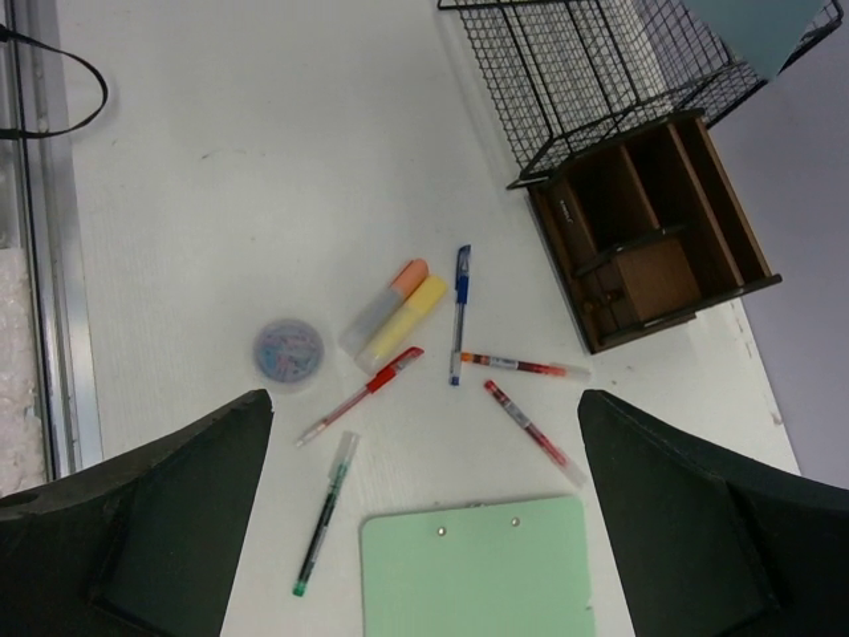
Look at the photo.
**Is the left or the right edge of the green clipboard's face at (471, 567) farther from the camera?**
The right edge

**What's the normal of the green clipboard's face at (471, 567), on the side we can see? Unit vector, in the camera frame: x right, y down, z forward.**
(0.25, -0.21, -0.95)

